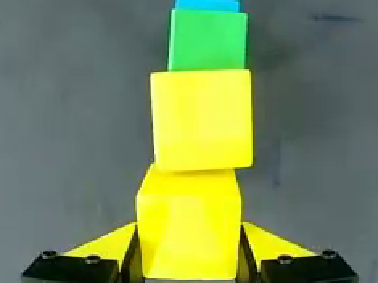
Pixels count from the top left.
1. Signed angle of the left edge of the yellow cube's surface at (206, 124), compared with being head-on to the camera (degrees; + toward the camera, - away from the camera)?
6
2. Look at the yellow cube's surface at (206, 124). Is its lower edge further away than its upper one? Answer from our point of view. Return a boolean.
True
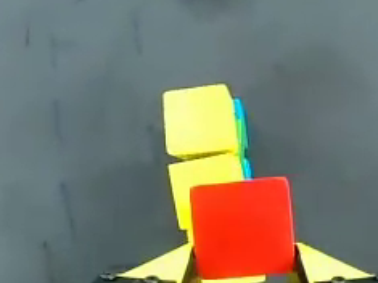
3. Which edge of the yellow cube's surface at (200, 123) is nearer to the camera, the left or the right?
Right
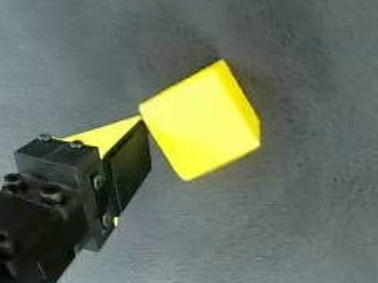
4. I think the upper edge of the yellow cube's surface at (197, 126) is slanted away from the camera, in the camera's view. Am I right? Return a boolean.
False
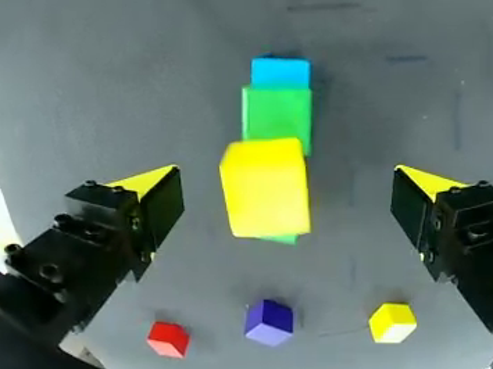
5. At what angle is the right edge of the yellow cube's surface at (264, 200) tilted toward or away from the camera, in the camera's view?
4° toward
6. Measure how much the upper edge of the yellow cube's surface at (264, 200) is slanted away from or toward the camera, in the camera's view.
28° toward
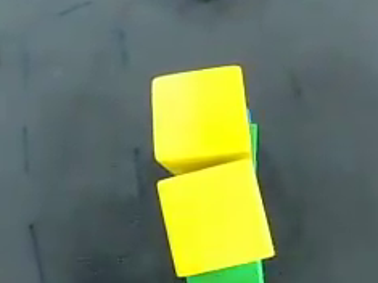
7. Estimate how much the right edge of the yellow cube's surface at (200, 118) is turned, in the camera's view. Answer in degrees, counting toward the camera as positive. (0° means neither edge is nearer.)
10
